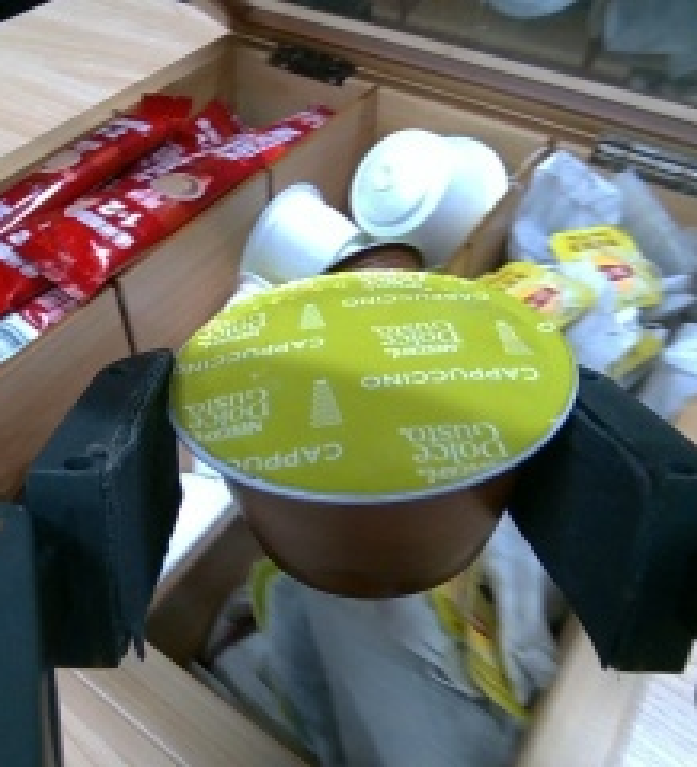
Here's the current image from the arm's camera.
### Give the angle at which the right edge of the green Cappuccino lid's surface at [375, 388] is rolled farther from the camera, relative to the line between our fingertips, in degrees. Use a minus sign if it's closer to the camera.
-8

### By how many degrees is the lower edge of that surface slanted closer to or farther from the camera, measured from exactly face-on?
51 degrees closer

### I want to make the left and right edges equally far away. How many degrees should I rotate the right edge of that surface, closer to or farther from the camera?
Turn it 6 degrees farther from the camera

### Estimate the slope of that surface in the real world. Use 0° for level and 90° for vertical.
13 degrees

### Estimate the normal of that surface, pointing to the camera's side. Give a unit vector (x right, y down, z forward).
x=-0.08, y=-0.78, z=-0.62

